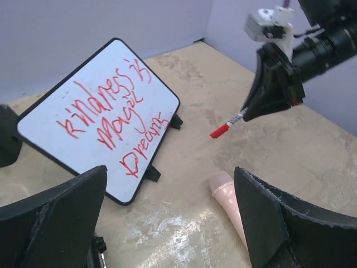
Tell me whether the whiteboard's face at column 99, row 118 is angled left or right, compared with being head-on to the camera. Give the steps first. Normal (right, down, forward): [0.66, -0.33, -0.67]
Result: right
